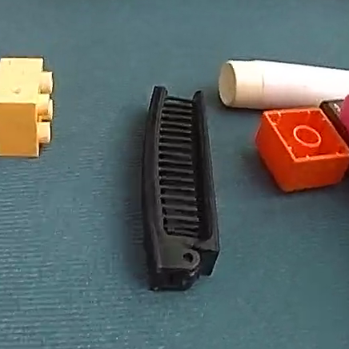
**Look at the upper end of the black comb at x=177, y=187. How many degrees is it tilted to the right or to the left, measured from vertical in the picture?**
Left by 3°

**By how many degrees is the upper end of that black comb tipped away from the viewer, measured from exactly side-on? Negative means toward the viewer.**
45

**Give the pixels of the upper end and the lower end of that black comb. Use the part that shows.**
x=171, y=85 and x=181, y=289

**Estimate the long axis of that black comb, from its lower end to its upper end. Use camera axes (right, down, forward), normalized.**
(-0.03, -0.72, 0.69)

